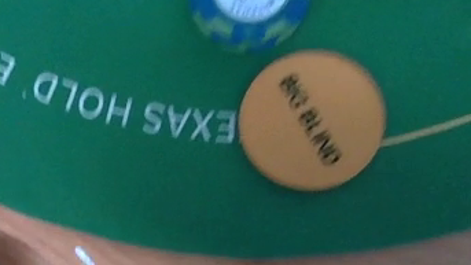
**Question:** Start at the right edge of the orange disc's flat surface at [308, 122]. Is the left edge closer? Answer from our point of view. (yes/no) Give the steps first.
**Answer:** Normal (right, down, forward): [0.20, -0.15, -0.97]
Result: yes

